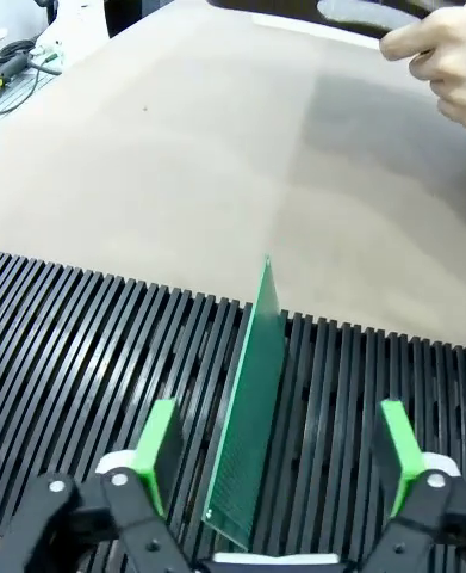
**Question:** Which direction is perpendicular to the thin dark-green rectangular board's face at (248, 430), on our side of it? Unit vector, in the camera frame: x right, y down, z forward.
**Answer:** x=0.95, y=0.04, z=-0.30

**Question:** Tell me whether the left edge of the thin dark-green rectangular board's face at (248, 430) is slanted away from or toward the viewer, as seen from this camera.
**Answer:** Toward the viewer.

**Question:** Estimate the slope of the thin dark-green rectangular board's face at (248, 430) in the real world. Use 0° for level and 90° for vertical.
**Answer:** 76°.

